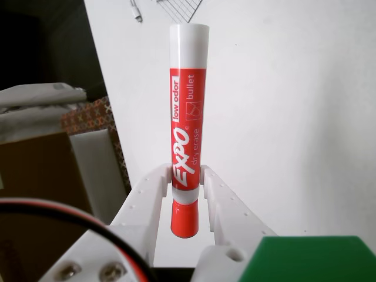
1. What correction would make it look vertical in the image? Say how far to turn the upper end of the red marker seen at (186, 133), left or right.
turn it 1 degree left
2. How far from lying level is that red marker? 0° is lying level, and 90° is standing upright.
4 degrees
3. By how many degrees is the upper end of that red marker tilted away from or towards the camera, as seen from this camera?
26 degrees towards
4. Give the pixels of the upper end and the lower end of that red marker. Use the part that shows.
(188, 23) and (185, 237)
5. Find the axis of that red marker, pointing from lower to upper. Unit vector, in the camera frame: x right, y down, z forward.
x=0.02, y=-0.92, z=-0.39
